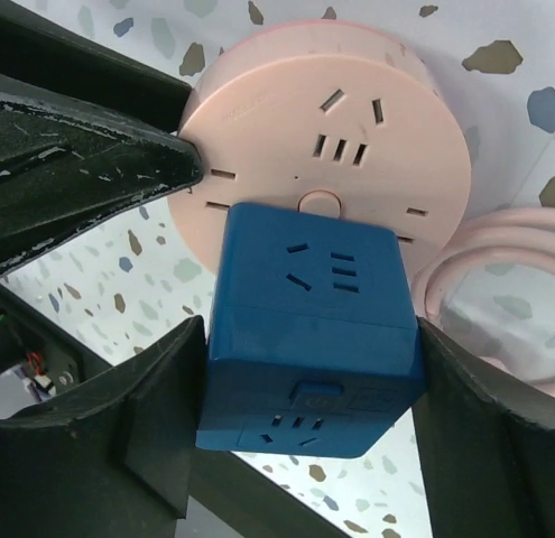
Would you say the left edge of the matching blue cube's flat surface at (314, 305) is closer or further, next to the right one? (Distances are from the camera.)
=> Closer.
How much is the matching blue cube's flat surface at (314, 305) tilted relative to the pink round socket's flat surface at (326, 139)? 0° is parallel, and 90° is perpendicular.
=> 88 degrees.
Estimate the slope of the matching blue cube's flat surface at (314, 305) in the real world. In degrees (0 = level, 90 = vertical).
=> 82 degrees.
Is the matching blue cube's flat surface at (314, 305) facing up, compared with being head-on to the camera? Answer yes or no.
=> Yes.
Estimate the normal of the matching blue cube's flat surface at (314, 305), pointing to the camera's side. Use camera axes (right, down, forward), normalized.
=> (0.18, -0.66, -0.73)
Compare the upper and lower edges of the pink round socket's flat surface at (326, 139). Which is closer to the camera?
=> The upper edge.
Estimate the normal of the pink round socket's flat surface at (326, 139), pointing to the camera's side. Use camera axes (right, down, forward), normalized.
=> (-0.01, 0.72, -0.69)
